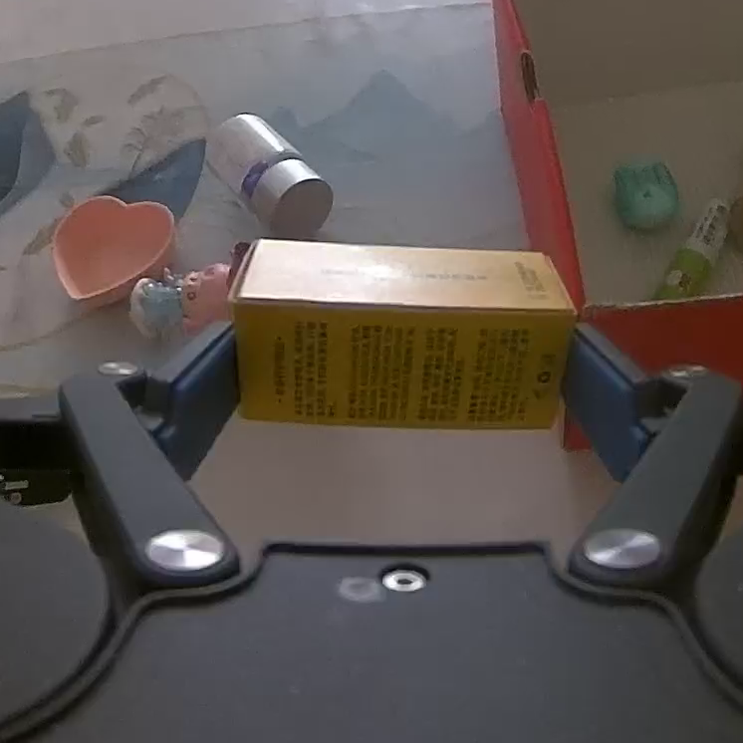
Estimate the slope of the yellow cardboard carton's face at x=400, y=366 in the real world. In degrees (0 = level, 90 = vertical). 59 degrees
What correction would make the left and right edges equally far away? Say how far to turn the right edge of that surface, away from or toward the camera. turn it toward the camera by 2 degrees
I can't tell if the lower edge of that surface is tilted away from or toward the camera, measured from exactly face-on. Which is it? away
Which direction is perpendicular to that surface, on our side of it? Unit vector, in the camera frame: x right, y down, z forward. (-0.01, 0.51, -0.86)
